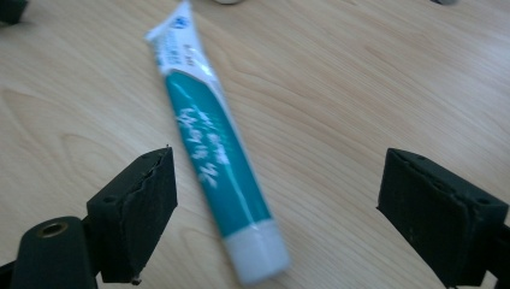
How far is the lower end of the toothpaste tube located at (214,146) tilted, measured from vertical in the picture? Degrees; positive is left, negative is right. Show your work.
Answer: Ends: lower (265,278); upper (161,7)
Result: -21
